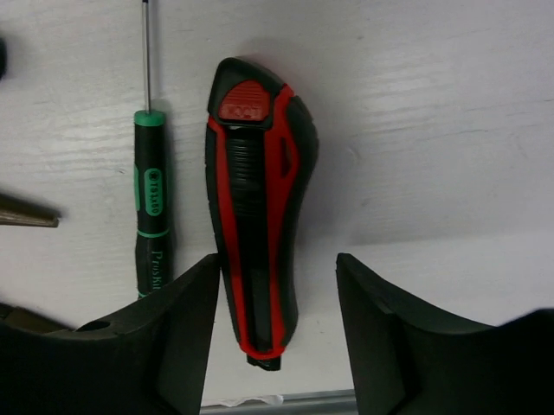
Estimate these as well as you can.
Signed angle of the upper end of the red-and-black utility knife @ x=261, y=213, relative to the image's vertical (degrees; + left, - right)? 1
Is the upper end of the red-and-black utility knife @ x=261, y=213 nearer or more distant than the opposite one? Nearer
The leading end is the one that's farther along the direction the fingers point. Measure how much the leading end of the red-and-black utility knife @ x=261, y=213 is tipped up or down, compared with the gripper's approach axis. 72 deg up
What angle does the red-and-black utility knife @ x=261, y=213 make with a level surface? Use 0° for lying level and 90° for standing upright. 2 deg
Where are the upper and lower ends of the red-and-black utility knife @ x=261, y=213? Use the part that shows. x=259, y=58 and x=263, y=370
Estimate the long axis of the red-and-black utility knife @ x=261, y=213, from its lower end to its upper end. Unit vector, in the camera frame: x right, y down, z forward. (0.01, -0.87, -0.50)
